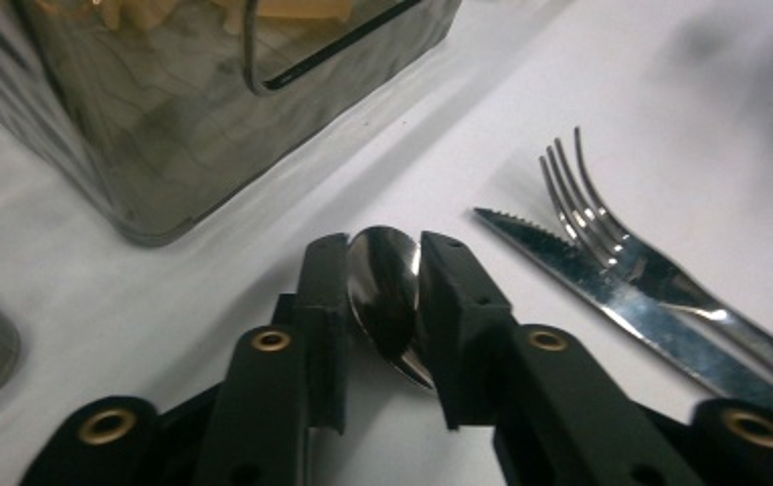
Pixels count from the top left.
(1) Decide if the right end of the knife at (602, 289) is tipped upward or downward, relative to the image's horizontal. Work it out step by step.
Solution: Ends: right (771, 406); left (480, 204)
Result: downward
